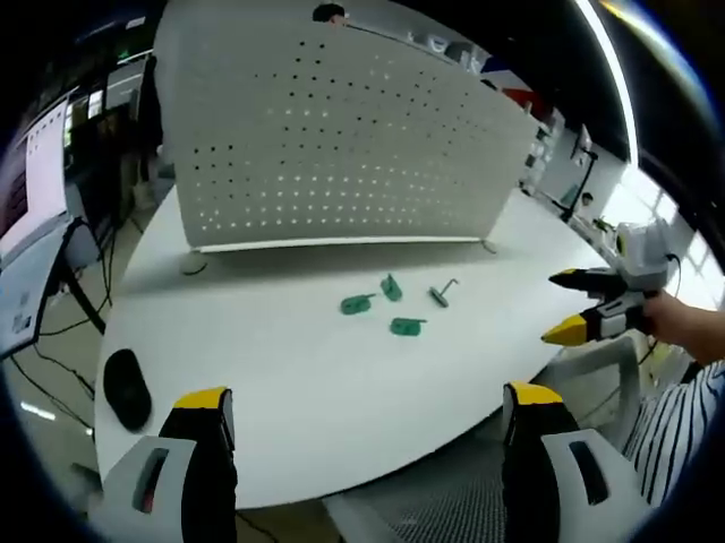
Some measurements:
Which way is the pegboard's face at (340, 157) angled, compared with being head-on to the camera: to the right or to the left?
Right
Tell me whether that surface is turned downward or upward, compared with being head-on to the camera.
Down
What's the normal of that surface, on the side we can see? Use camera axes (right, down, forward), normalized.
(0.35, 0.67, -0.66)
